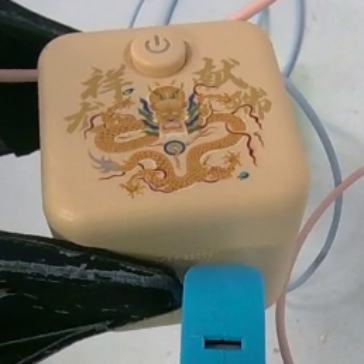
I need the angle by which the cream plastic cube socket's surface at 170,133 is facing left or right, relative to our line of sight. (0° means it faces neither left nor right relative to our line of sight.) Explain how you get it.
Normal (right, down, forward): (-0.05, -0.56, -0.83)
Result: 5° left
